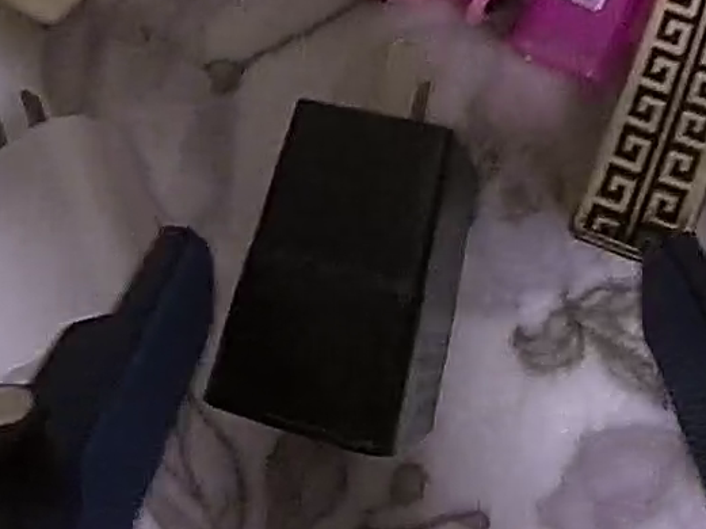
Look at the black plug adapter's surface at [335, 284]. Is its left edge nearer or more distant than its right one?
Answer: More distant
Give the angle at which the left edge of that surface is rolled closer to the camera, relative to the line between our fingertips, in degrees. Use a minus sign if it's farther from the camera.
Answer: -11
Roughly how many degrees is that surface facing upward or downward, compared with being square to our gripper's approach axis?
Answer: 36 deg up
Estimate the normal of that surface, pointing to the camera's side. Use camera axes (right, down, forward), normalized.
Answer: x=-0.25, y=-0.08, z=-0.96
